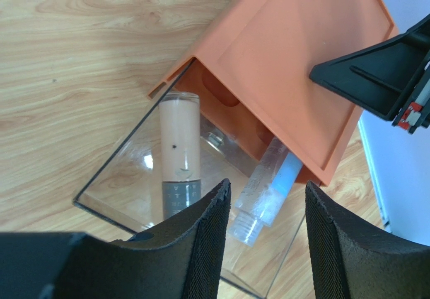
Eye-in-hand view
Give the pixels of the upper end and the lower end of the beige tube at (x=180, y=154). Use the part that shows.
(x=180, y=92) and (x=181, y=217)
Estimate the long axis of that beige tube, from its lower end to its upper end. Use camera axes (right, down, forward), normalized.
(0.01, -0.99, -0.13)
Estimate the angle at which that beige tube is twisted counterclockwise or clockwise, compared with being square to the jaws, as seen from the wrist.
2° clockwise
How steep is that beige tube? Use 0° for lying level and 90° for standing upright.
9°
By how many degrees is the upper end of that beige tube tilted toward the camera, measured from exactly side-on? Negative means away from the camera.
9
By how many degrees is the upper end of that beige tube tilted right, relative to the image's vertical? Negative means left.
0
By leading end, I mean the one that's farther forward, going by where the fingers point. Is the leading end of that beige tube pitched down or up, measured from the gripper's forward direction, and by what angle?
48° up
